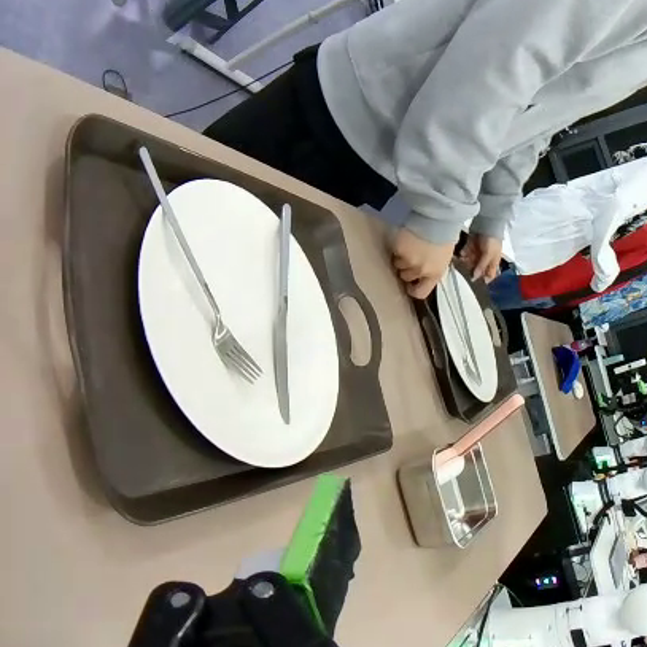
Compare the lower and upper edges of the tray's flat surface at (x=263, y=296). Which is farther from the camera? The upper edge
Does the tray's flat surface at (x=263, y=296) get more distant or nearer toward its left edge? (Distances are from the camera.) Nearer
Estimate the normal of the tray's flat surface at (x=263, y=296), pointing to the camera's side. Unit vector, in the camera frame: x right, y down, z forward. (0.75, -0.29, -0.59)
